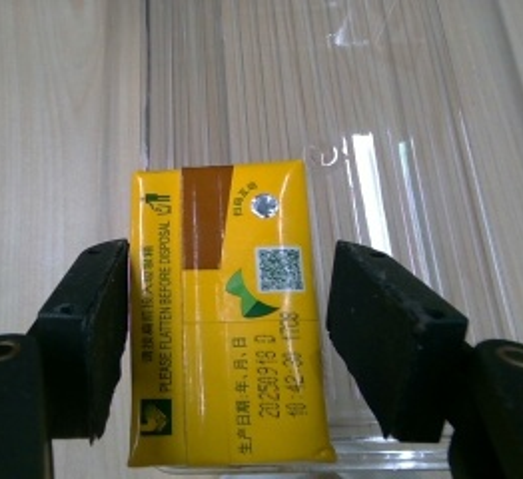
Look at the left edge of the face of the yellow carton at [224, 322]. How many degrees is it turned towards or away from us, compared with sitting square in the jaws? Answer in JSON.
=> {"direction": "away", "degrees": 6}
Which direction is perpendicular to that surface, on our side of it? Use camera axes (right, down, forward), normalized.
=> x=0.07, y=-0.28, z=-0.96
